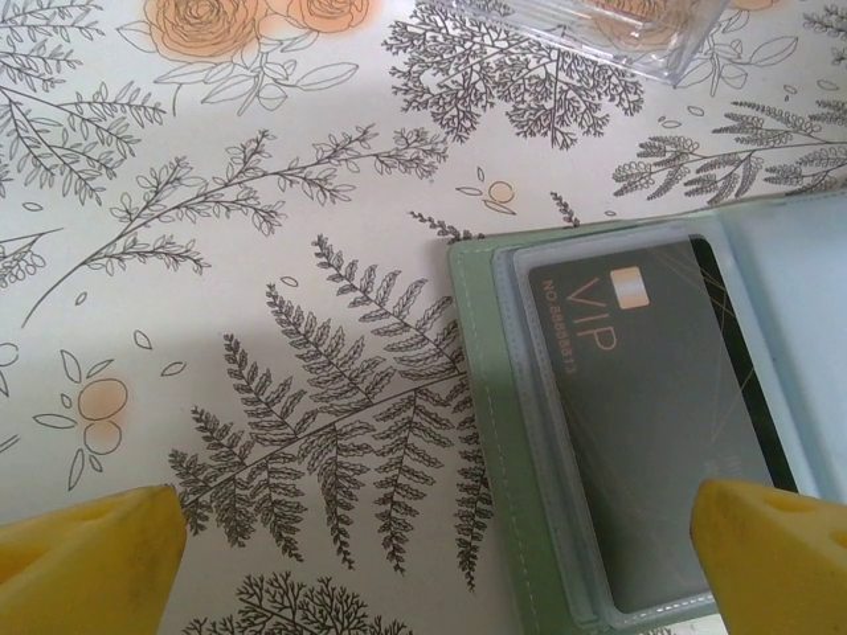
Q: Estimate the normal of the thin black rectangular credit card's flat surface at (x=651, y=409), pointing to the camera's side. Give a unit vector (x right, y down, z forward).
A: x=0.05, y=-0.25, z=-0.97
